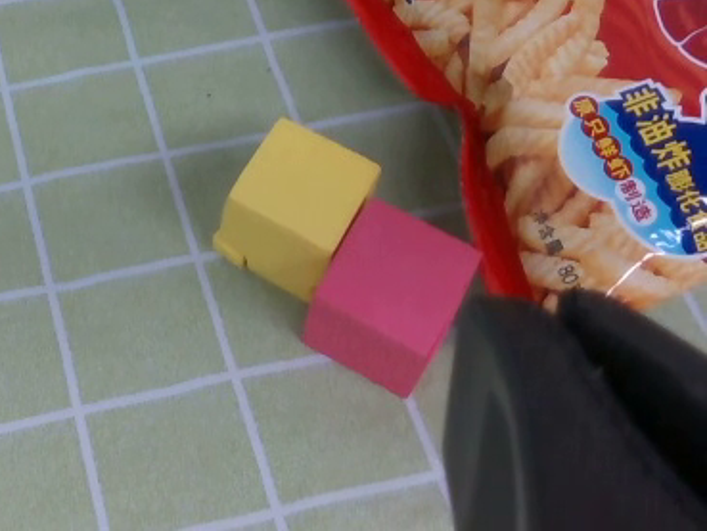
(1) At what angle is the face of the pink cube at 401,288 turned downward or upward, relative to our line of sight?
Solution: 25 degrees up.
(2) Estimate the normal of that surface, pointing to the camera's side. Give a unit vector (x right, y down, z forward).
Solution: [0.14, -0.43, -0.89]
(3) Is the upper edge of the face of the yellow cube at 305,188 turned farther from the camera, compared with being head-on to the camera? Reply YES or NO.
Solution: YES
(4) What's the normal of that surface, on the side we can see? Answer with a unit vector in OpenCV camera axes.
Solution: [0.15, -0.43, -0.89]
